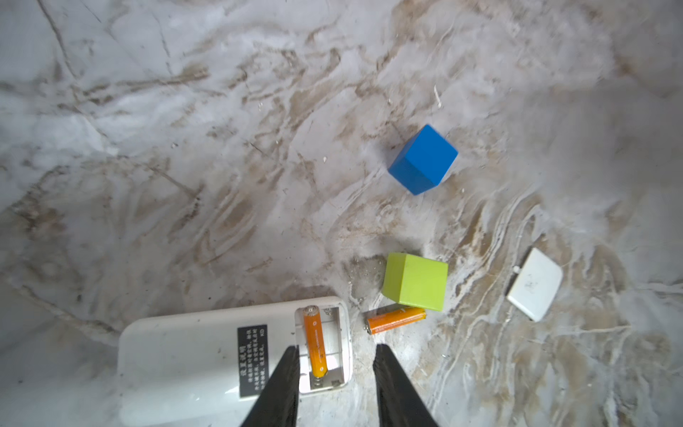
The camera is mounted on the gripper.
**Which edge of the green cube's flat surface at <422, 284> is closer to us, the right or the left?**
The left edge.

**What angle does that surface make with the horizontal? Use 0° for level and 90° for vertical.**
0°.

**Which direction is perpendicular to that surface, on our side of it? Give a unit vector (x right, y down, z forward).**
(0.18, -0.14, -0.97)

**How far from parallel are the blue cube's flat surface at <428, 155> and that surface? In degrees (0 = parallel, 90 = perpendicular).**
0°.

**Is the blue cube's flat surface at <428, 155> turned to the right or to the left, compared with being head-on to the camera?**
To the right.

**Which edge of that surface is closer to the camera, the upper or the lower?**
The lower edge.

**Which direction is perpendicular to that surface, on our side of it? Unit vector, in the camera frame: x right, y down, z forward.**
(0.18, -0.14, -0.97)

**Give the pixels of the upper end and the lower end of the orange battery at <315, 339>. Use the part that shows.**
<310, 305> and <320, 377>

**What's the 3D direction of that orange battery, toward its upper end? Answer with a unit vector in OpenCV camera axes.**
(-0.14, -0.99, -0.04)

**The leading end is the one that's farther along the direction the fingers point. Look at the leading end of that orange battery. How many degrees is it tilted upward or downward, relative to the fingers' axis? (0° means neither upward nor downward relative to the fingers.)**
Upward by 68°.

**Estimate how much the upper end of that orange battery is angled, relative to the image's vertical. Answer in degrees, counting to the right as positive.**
-8

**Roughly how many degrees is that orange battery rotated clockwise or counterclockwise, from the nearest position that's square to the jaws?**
Counterclockwise by 9°.

